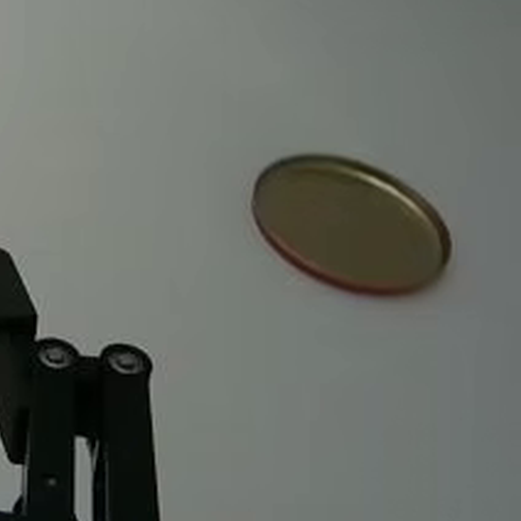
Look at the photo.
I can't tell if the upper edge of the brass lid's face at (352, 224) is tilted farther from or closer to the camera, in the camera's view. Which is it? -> Farther from the camera.
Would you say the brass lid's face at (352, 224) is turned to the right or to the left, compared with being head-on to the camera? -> To the right.
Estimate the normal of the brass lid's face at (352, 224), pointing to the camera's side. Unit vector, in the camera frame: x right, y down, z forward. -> (0.32, -0.57, -0.76)
